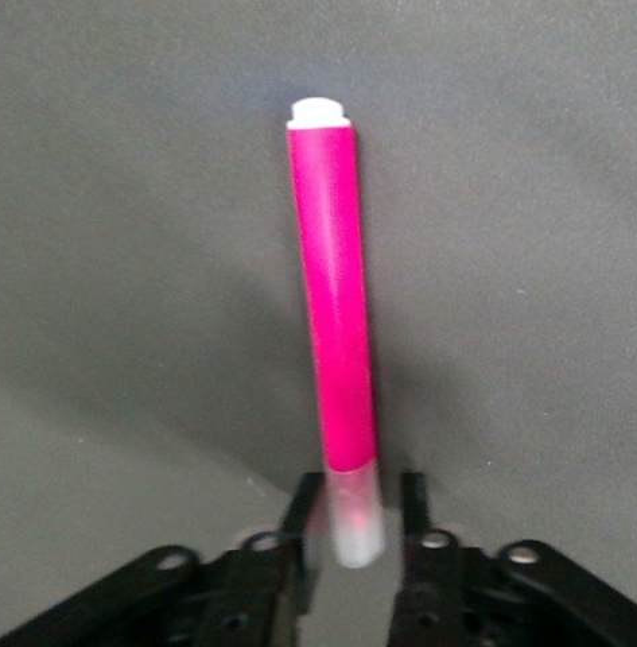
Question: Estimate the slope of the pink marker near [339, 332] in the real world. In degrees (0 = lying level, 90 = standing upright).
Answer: 1 deg

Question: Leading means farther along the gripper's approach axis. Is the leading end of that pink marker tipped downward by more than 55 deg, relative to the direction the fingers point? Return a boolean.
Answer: true

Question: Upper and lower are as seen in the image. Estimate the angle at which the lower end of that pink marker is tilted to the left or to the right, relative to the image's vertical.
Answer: 6 deg right

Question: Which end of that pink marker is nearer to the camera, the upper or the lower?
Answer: upper

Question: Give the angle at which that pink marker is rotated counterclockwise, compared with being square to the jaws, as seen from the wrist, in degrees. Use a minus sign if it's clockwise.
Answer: 3

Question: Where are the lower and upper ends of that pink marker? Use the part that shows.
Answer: [365, 565] and [314, 97]

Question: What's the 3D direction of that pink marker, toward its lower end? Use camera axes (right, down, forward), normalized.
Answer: (0.11, 0.94, 0.33)

